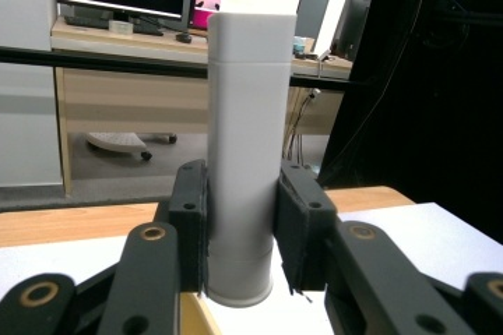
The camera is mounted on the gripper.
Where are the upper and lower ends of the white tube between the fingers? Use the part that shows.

[254, 13] and [232, 306]

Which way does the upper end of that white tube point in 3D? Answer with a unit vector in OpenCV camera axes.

(0.08, -0.96, -0.28)

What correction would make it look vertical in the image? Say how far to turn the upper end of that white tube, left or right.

turn it left by 4 degrees

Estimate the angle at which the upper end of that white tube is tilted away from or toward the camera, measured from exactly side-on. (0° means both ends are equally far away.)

toward the camera by 19 degrees

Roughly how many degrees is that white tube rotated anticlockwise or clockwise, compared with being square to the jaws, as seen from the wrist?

clockwise by 2 degrees

